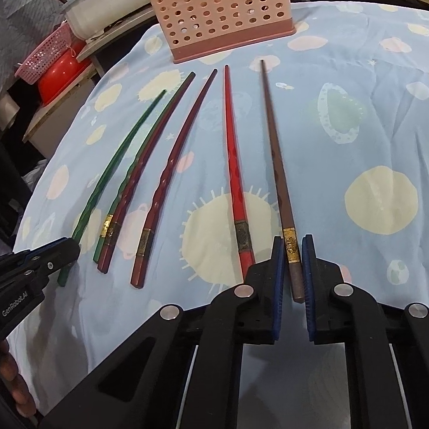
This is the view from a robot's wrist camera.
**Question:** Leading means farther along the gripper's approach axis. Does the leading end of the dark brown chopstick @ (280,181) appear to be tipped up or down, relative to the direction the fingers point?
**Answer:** Up

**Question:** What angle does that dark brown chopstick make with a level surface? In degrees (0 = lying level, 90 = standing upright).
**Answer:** 2 deg

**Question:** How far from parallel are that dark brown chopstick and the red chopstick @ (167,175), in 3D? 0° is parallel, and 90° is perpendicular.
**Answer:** 11 deg

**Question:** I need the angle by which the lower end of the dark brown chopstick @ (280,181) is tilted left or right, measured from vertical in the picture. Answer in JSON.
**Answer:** {"direction": "right", "degrees": 9}

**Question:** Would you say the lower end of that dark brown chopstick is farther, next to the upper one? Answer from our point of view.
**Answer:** No

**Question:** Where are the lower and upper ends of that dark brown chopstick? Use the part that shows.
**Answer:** (301,302) and (262,60)

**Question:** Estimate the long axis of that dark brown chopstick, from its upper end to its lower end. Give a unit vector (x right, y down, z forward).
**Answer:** (-0.02, 0.87, -0.49)

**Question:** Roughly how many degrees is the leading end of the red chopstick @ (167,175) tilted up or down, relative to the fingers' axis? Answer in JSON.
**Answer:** {"direction": "up", "degrees": 41}

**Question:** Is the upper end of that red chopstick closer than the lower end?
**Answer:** No

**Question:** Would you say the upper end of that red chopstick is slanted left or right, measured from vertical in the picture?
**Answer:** Right

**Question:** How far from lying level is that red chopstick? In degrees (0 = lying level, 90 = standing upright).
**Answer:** 2 deg

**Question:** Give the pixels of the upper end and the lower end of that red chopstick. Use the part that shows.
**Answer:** (216,69) and (136,287)

